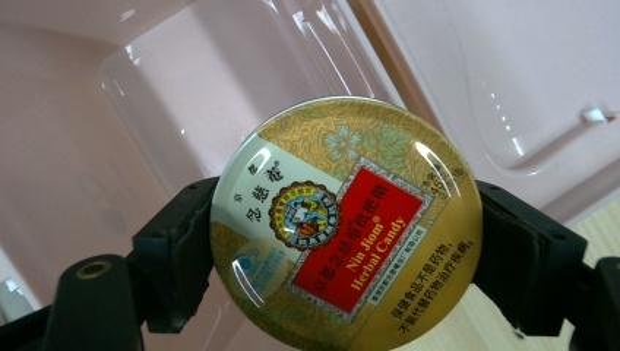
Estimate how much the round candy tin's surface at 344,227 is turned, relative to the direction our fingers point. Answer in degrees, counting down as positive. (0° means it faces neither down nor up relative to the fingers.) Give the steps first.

Normal (right, down, forward): (-0.05, 0.17, -0.98)
Fingers: (-0.01, -0.31, 0.95)
Result: -8

